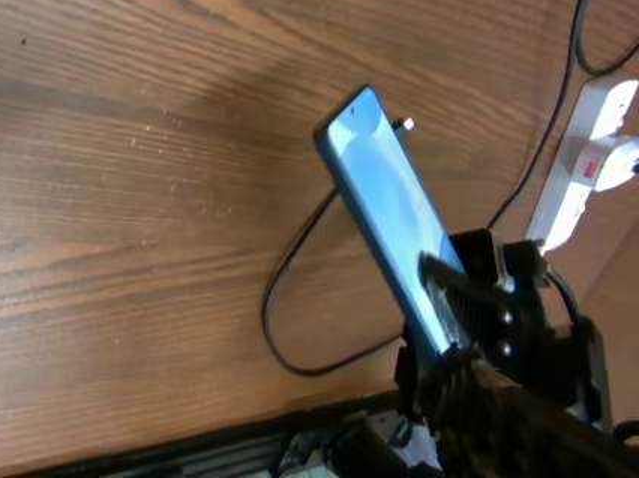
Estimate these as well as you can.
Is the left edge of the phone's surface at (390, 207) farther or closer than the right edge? closer
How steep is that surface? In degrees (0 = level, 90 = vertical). 40°
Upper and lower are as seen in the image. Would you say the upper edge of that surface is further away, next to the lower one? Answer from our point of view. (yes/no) yes
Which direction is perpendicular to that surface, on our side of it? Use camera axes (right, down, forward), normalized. (0.81, -0.19, -0.55)
